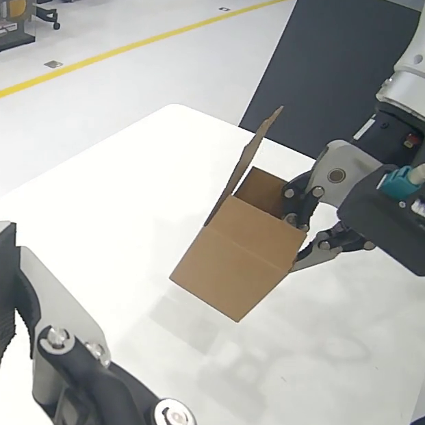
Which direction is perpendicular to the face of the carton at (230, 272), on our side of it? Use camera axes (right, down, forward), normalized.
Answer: [-0.33, 0.44, -0.84]
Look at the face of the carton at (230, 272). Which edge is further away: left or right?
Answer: Left
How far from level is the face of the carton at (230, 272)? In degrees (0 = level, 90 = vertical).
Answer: 87°
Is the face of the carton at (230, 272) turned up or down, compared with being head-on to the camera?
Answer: Down
